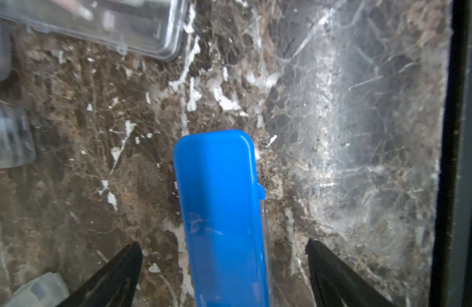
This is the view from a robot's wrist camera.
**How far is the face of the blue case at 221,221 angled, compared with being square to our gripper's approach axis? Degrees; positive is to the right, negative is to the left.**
-10

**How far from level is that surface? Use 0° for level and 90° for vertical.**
1 degree

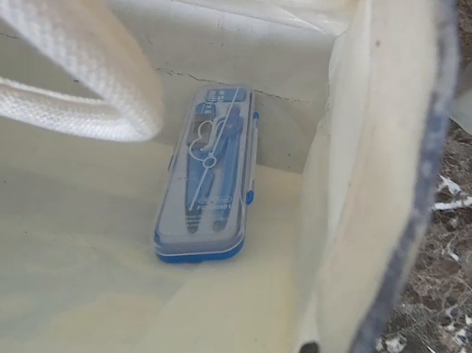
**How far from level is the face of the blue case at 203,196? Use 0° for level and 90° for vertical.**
32 degrees

